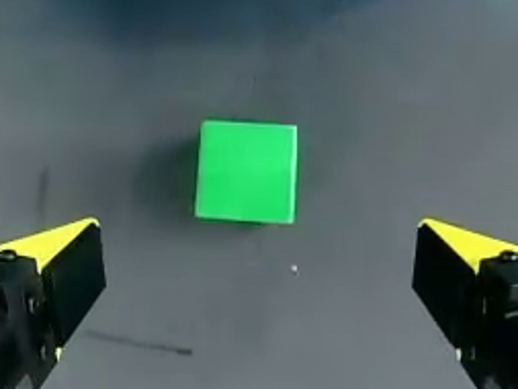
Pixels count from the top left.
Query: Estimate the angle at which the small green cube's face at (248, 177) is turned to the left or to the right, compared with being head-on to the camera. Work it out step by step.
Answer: Normal (right, down, forward): (-0.02, 0.03, -1.00)
Result: left by 3 deg
